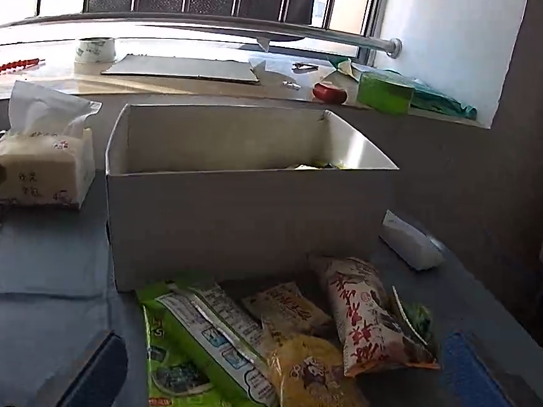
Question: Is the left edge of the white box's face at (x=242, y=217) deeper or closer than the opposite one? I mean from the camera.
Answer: closer

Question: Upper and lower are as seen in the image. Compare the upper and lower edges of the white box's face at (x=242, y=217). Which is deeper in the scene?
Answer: lower

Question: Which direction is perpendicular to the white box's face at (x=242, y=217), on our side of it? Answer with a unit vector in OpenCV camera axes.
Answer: x=0.35, y=0.50, z=-0.79

